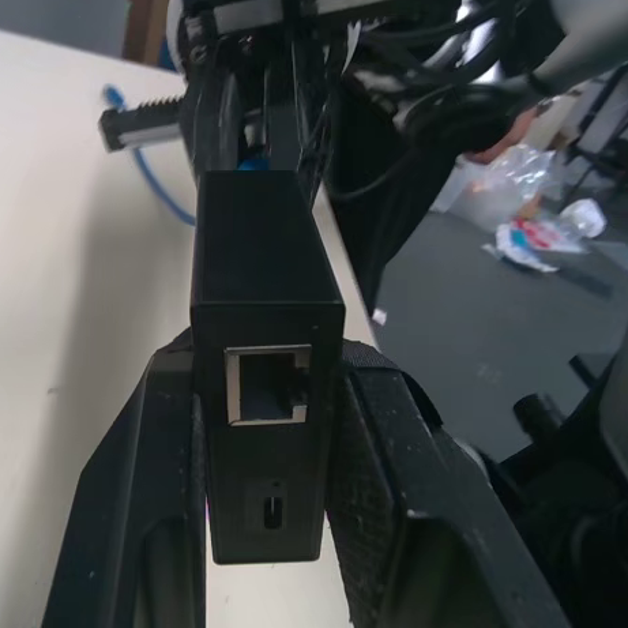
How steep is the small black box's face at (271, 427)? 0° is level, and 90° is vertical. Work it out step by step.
Normal (right, down, forward): [0.16, 0.43, -0.89]
Up: [0.36, -0.74, -0.56]
Result: 76°.
